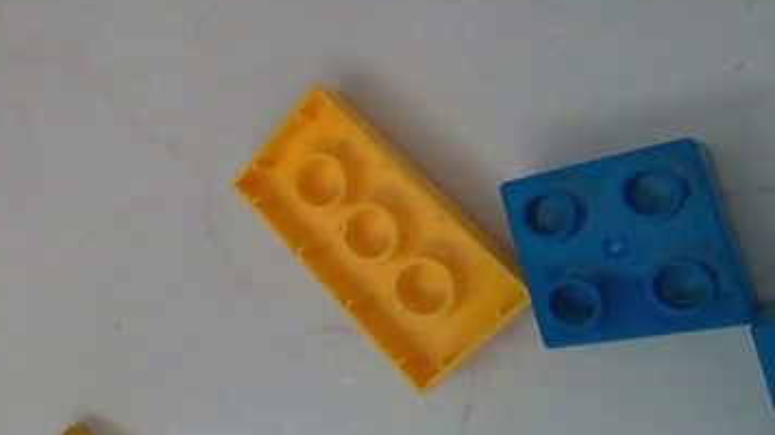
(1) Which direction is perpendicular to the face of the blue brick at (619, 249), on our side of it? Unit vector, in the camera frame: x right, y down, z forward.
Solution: (-0.36, 0.04, -0.93)
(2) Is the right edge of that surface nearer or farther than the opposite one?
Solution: nearer
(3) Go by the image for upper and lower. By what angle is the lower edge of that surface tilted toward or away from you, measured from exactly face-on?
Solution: 4° away
